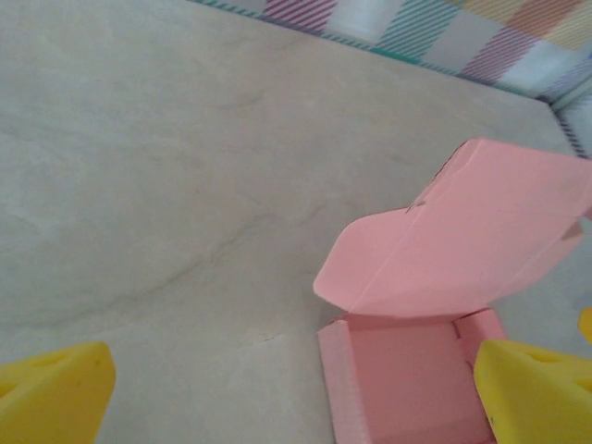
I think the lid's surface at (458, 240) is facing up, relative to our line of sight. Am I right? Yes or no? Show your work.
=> Normal (right, down, forward): [0.25, 0.67, -0.70]
Result: no
